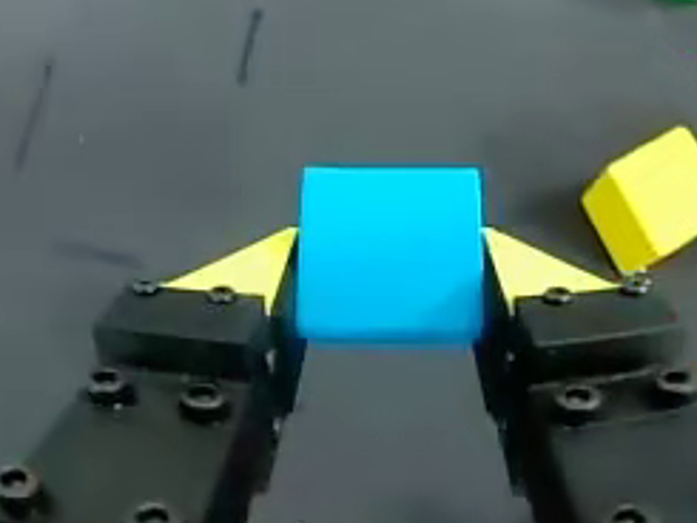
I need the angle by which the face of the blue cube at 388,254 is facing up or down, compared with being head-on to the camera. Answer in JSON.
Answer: {"direction": "up", "degrees": 22}
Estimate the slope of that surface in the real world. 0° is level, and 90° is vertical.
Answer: 9 deg
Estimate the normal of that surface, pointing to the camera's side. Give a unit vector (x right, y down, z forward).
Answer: (-0.04, -0.36, -0.93)
